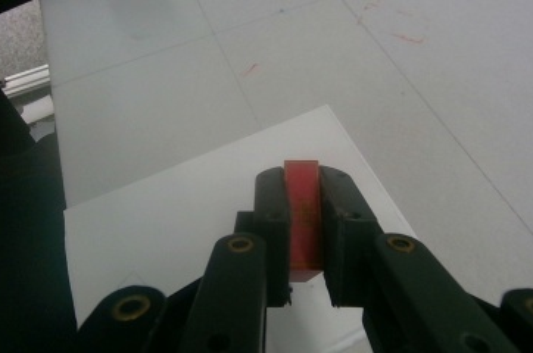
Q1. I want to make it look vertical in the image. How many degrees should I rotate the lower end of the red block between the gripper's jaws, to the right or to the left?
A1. Turn it 3 degrees left

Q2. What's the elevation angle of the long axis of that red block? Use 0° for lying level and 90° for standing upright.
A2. 3 degrees

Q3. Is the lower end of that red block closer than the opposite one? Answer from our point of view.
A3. Yep

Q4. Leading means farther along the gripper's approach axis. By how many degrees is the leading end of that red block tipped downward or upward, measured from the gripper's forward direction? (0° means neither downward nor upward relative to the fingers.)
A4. 43 degrees up

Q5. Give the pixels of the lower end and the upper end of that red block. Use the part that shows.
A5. column 307, row 280 and column 301, row 160

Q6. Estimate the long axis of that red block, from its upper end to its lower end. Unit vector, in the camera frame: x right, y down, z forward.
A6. x=-0.01, y=0.88, z=-0.48

